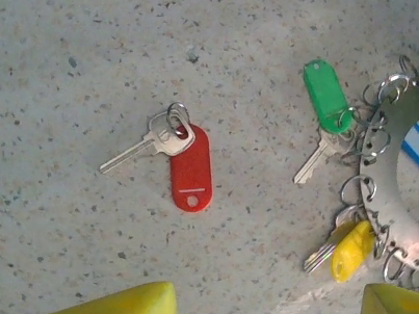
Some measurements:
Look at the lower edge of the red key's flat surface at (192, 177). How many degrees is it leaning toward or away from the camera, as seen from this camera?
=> toward by 2°
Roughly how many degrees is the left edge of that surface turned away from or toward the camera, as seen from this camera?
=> toward by 7°
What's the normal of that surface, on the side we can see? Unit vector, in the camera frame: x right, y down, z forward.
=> (0.17, -0.07, -0.98)
